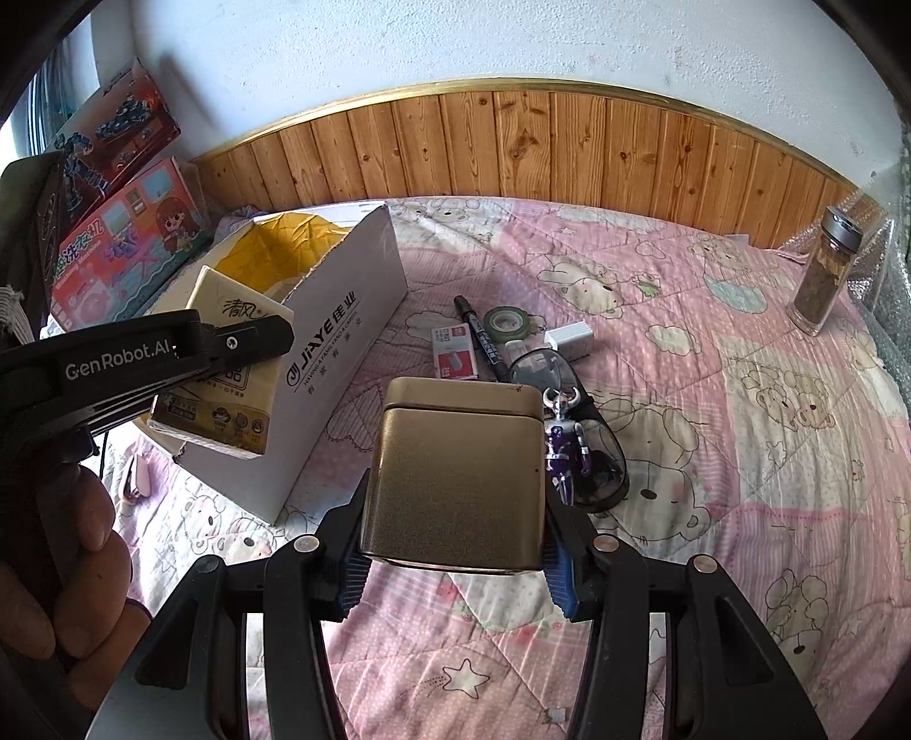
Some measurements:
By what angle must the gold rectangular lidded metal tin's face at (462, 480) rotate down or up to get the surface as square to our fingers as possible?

turn it down by 43°

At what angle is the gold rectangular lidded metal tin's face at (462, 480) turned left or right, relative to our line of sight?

left by 1°

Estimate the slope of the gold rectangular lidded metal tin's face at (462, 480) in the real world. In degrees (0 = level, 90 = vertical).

10°

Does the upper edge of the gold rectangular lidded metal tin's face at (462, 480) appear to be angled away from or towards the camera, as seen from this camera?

away from the camera

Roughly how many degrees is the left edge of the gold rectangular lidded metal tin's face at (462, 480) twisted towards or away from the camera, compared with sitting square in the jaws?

away from the camera by 3°

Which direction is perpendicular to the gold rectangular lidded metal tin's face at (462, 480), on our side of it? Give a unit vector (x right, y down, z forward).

x=-0.04, y=-0.52, z=-0.86

